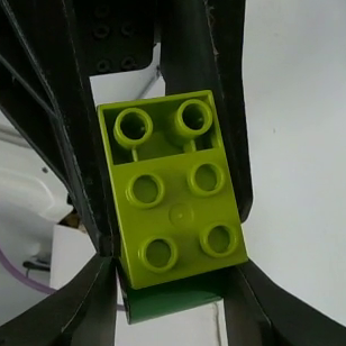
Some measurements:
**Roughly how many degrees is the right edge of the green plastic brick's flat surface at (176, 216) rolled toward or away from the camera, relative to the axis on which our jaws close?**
away by 10°

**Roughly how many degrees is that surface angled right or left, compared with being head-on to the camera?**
right by 10°

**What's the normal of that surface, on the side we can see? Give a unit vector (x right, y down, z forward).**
[0.17, -0.12, -0.98]

